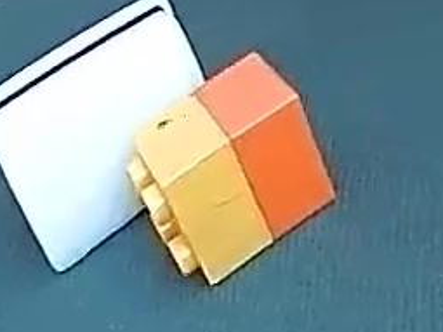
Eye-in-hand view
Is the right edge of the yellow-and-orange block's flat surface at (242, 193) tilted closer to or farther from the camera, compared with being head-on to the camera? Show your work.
Normal (right, down, forward): [0.33, 0.39, -0.86]
Result: Farther.
